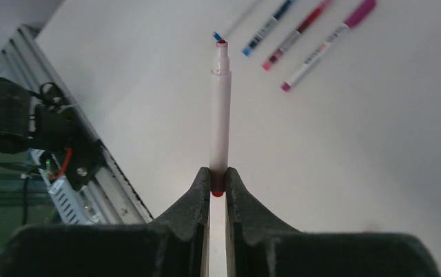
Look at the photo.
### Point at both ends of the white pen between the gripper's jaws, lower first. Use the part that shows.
<217, 196> and <224, 40>

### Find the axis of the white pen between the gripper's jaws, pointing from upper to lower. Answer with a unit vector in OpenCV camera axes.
x=-0.04, y=0.87, z=0.50

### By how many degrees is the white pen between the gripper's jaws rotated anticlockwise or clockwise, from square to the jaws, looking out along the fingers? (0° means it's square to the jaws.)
clockwise by 2 deg

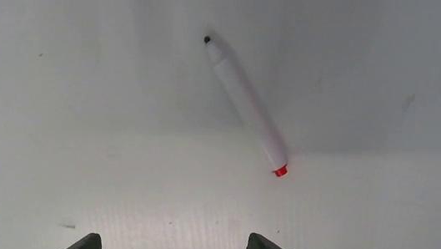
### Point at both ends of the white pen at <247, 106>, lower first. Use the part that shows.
<288, 172> and <205, 37>

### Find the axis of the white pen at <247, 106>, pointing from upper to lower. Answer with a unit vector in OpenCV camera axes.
x=0.55, y=0.83, z=0.06

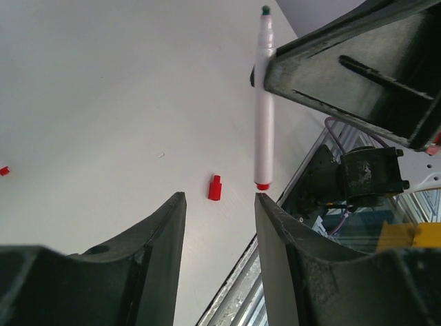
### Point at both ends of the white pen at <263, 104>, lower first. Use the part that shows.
<264, 189> and <262, 6>

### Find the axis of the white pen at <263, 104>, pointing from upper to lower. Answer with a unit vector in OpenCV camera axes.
x=0.08, y=0.91, z=0.41

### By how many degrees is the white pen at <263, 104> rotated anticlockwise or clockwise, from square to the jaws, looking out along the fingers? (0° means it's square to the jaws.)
anticlockwise by 4 deg

